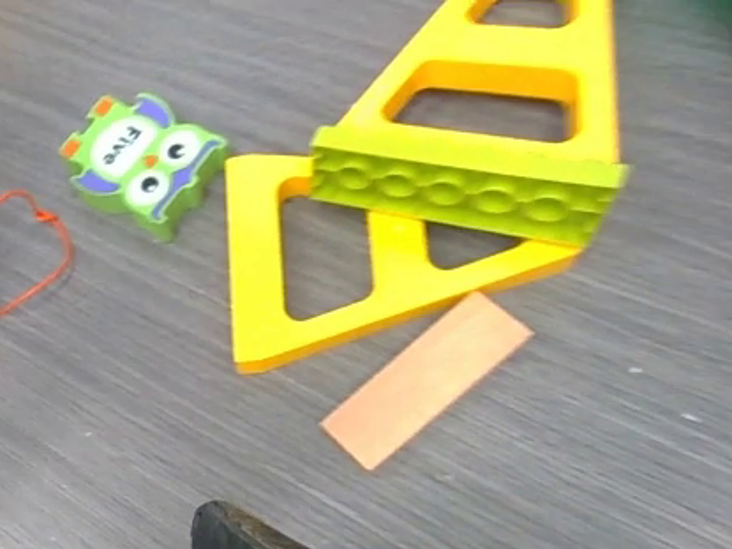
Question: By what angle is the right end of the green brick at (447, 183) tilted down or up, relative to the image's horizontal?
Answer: down by 11 deg

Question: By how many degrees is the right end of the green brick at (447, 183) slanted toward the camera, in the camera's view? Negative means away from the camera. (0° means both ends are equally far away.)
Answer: 3

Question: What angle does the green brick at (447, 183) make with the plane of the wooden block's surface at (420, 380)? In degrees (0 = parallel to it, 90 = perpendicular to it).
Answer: 2 deg

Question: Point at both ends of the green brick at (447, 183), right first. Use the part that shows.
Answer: (609, 215) and (308, 155)

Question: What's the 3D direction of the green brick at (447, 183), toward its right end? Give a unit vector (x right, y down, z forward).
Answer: (0.95, 0.30, -0.09)

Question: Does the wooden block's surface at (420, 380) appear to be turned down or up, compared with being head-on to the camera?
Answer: up

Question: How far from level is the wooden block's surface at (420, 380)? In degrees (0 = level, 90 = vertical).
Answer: 0 deg

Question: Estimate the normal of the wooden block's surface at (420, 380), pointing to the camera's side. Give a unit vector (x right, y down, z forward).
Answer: (0.02, -0.43, -0.90)

